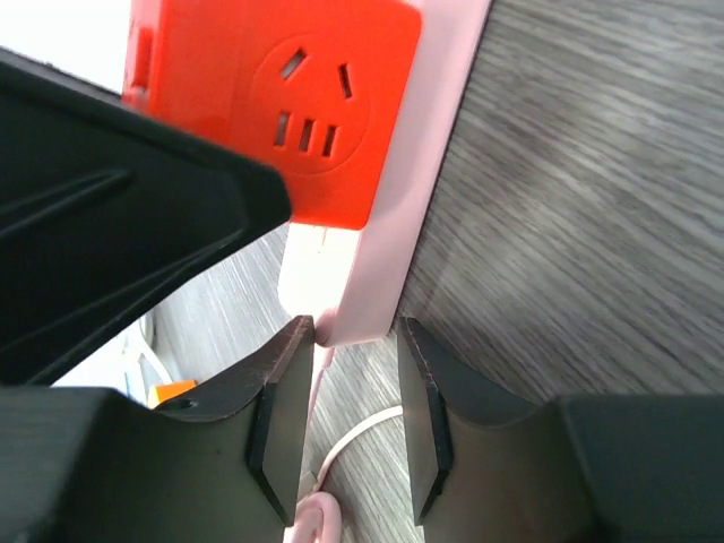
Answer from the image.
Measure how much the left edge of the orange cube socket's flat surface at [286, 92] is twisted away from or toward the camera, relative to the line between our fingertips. toward by 33°
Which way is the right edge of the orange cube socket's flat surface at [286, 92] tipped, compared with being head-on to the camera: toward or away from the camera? away
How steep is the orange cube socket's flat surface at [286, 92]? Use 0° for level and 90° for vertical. 90°
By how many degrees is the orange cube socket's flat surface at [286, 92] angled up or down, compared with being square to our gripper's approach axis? up by 20°
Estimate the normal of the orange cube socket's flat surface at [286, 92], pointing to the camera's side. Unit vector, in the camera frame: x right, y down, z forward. (0.54, 0.43, -0.72)
